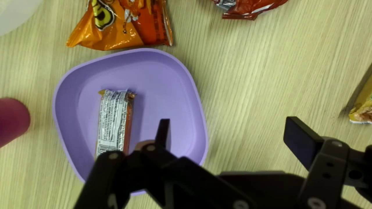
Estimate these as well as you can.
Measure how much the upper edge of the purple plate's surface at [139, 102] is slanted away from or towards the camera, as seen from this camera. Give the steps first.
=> Normal (right, down, forward): [0.00, 0.20, -0.98]
Result: 11° towards the camera
